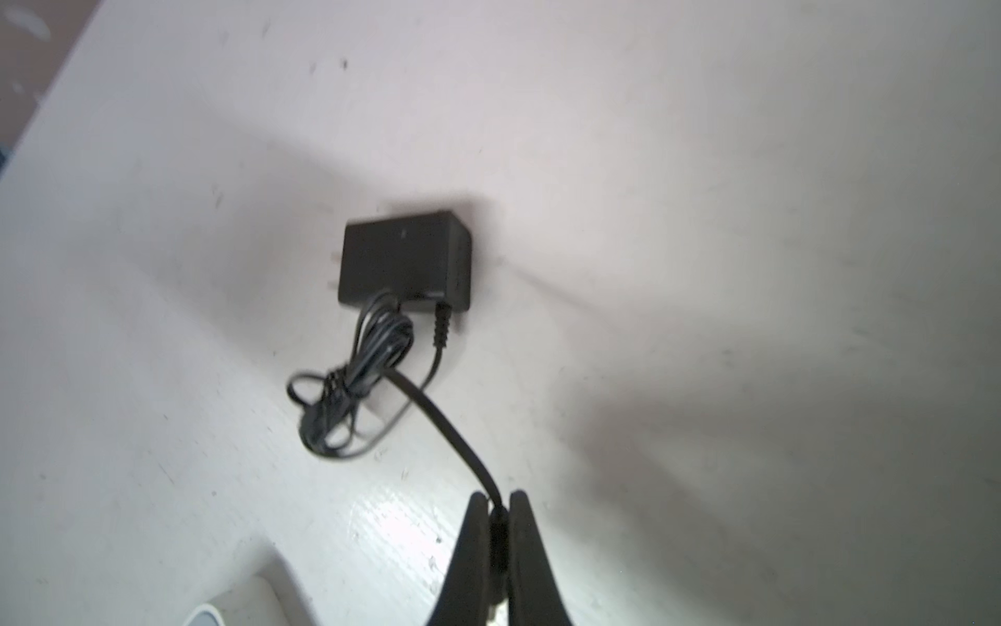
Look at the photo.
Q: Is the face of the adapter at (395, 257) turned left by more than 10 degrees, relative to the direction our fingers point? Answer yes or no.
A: Yes
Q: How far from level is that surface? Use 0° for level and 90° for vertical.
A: 4 degrees
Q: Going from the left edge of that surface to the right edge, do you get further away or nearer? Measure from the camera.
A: Nearer
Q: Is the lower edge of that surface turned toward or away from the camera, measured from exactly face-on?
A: Toward
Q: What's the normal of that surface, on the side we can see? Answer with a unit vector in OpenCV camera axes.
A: (-0.31, -0.13, -0.94)
